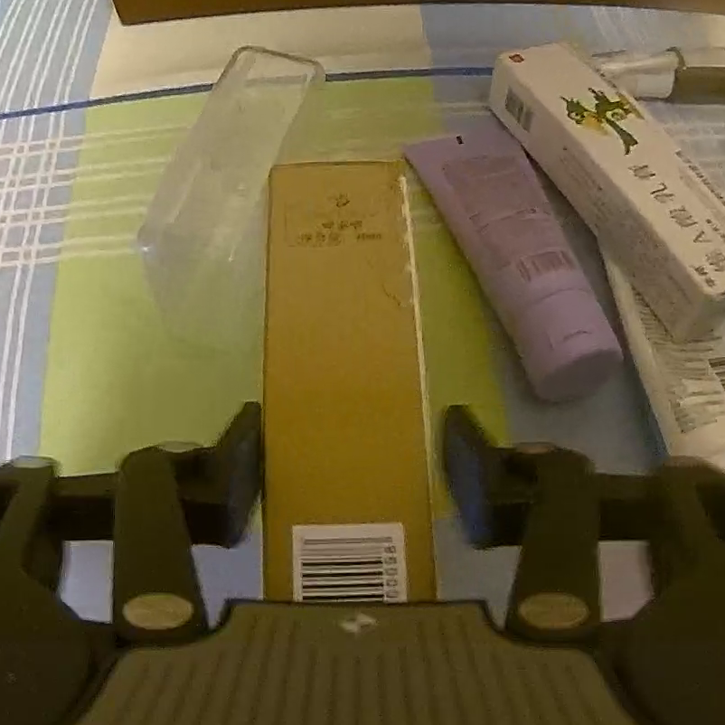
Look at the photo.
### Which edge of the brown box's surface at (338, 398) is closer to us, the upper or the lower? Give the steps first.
Normal (right, down, forward): (0.00, -0.37, -0.93)
Result: lower

